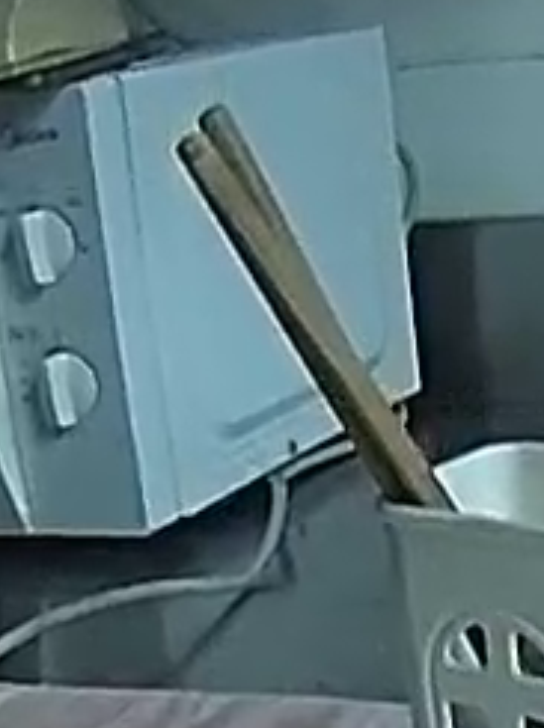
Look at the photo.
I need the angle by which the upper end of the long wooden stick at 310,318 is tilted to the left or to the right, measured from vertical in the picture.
31 degrees left
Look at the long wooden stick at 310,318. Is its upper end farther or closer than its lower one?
Closer
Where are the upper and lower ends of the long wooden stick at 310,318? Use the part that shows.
191,118 and 428,520
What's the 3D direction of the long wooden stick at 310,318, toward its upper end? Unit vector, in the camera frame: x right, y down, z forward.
x=-0.50, y=-0.84, z=-0.19
